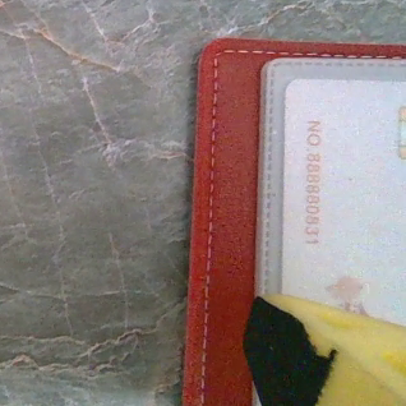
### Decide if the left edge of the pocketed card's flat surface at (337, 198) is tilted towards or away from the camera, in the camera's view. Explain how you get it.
Normal (right, down, forward): [0.25, 0.04, -0.97]
Result: Towards

